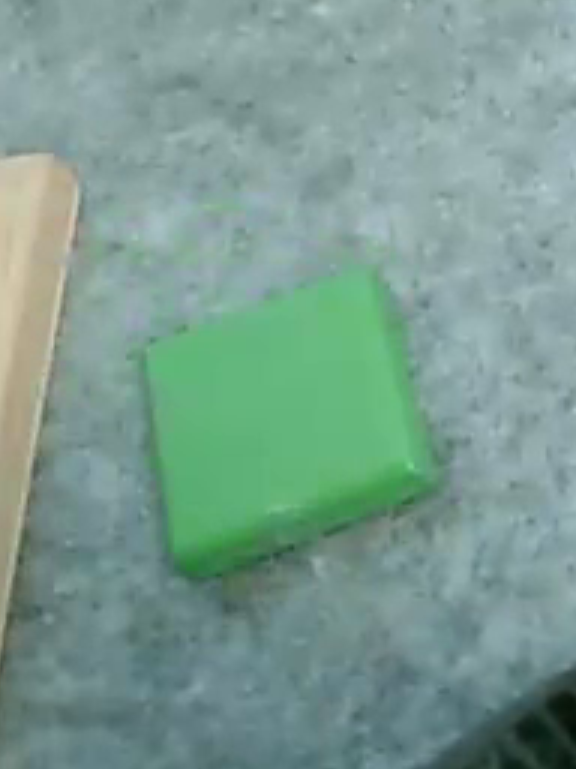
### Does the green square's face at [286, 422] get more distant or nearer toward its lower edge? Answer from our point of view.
nearer

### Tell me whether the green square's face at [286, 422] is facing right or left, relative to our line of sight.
left

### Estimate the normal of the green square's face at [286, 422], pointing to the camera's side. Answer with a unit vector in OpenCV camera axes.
[-0.44, -0.43, -0.79]

